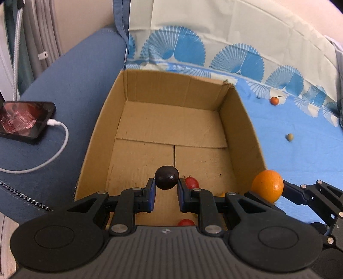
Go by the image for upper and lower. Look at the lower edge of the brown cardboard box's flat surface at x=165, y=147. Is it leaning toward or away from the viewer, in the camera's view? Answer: toward
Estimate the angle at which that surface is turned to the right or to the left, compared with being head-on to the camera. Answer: 8 degrees right
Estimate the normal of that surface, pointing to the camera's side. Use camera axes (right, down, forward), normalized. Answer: (0.14, -0.58, -0.80)
